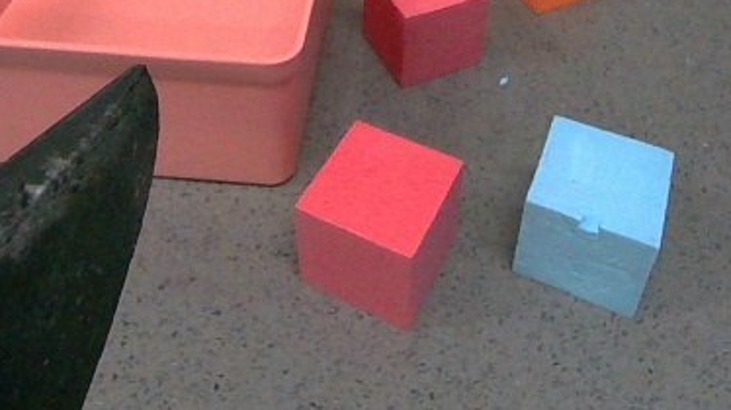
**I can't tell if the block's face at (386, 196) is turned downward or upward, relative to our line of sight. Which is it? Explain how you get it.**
Normal (right, down, forward): (0.02, -0.60, -0.80)
Result: upward

